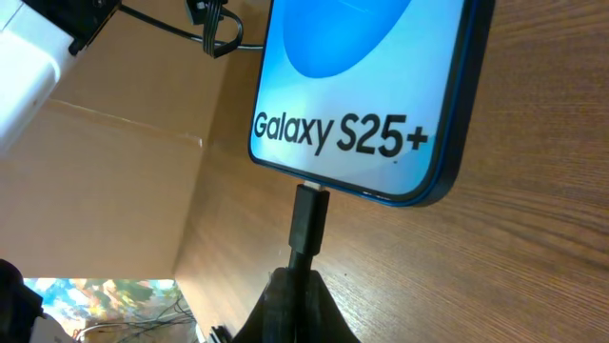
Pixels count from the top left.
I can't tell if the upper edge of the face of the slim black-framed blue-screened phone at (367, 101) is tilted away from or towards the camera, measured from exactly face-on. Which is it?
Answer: away from the camera
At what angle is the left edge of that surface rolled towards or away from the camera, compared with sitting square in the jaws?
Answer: away from the camera by 48 deg
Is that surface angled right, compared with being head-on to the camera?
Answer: nope
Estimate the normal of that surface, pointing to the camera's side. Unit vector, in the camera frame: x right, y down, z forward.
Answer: (-0.74, -0.10, -0.66)
